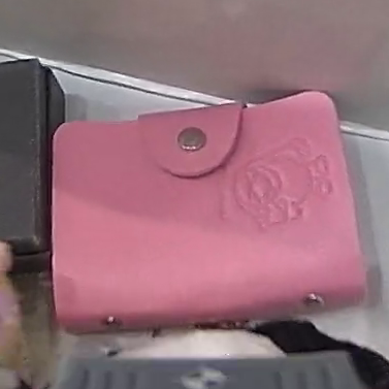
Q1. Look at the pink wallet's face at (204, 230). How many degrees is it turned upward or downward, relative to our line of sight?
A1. 18 degrees up

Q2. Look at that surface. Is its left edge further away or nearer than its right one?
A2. further away

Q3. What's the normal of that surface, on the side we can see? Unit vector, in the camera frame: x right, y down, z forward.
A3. [-0.16, -0.35, -0.92]

